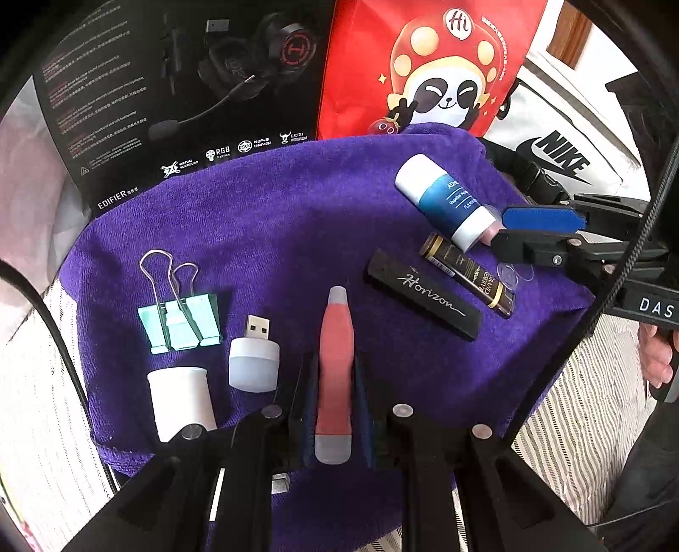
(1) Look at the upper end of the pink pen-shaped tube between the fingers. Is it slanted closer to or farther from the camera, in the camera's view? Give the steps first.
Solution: Ends: upper (338, 286); lower (331, 464)
Axis, lower to upper (right, down, forward): (0.03, -0.86, 0.50)
Result: farther
